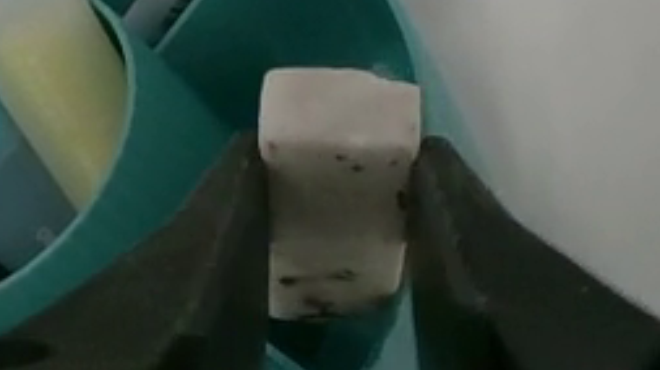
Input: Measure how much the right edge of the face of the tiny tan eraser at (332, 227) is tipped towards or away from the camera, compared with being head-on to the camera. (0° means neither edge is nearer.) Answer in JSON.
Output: {"direction": "none", "degrees": 0}
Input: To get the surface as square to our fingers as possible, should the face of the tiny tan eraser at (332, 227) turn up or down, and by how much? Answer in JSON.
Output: {"turn": "down", "degrees": 12}
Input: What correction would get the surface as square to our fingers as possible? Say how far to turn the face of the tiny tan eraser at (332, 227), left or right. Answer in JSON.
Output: {"turn": "left", "degrees": 1}
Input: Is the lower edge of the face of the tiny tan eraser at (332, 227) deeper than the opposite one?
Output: yes
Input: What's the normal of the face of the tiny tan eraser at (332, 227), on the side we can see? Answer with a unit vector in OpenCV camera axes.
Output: x=0.00, y=0.73, z=-0.69
